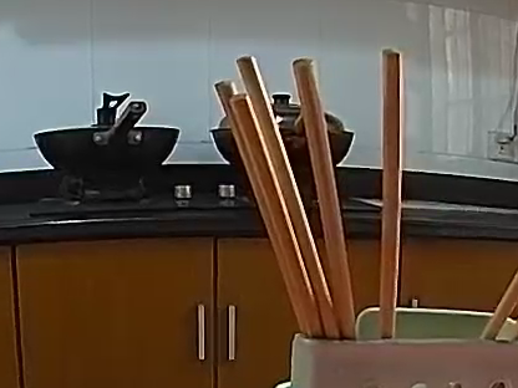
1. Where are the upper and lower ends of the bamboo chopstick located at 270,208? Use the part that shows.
224,80 and 313,338
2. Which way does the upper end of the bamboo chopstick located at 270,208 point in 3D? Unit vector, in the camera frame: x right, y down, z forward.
x=-0.29, y=-0.87, z=-0.40
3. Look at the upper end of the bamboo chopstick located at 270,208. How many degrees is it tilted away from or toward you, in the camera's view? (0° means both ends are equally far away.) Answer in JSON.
{"direction": "toward", "degrees": 26}
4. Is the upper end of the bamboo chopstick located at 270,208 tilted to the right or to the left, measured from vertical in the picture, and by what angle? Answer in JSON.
{"direction": "left", "degrees": 19}
